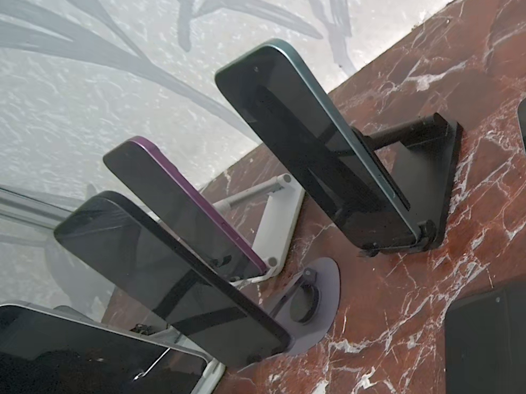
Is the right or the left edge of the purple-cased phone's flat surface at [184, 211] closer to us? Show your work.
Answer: Normal (right, down, forward): (-0.62, 0.57, -0.54)
Result: The right edge.
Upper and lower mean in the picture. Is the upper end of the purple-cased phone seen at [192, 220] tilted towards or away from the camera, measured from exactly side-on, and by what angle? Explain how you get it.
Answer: Ends: upper [117, 145]; lower [254, 282]
Axis, lower to upper (right, down, forward): (-0.60, -0.79, -0.15)
Result: Towards the camera by 7 degrees.
